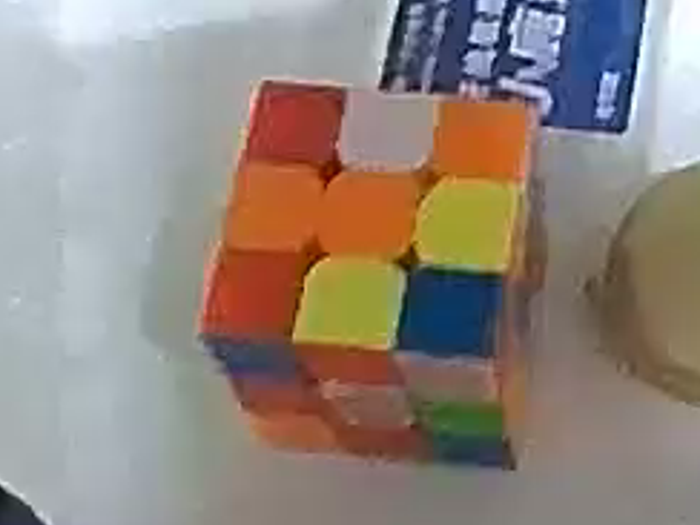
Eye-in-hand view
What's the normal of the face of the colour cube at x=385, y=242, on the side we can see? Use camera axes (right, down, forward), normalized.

x=-0.15, y=-0.46, z=-0.87

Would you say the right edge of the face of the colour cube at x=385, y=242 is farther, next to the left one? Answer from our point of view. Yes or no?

No.

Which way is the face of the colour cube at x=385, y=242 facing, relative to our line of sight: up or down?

Up.

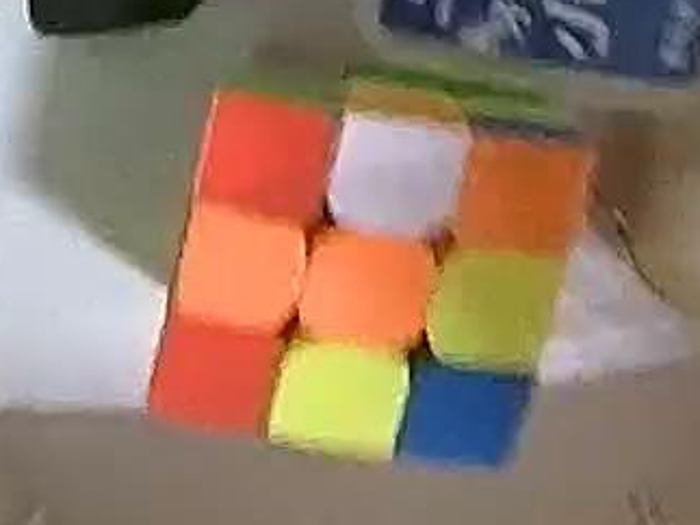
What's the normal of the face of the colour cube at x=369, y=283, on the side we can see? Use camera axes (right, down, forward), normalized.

x=-0.01, y=0.29, z=-0.96

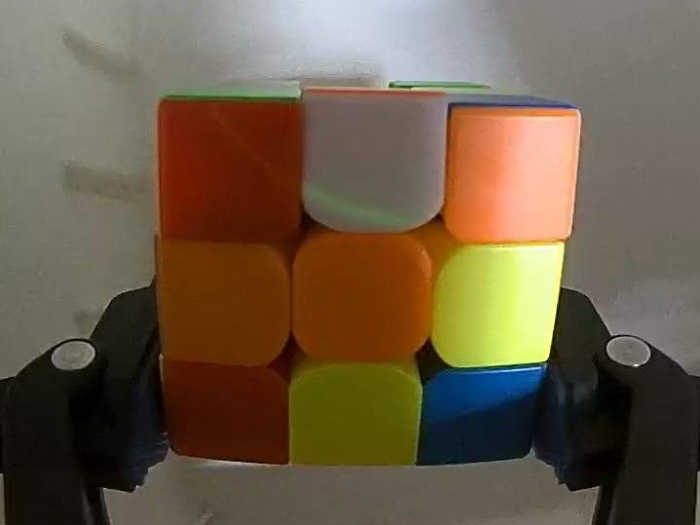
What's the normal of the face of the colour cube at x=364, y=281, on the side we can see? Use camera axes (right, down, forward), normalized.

x=0.01, y=0.32, z=-0.95

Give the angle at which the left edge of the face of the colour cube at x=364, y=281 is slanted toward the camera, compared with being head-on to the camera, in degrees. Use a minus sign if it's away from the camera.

2

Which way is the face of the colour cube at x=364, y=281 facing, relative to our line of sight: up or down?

Down.

